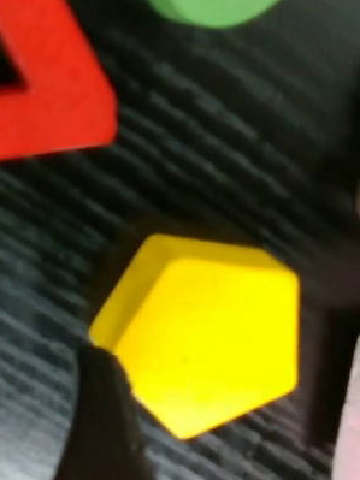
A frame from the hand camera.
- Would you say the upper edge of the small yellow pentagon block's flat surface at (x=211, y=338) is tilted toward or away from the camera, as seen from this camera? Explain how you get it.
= Normal (right, down, forward): x=0.32, y=0.33, z=-0.89
Result: Toward.
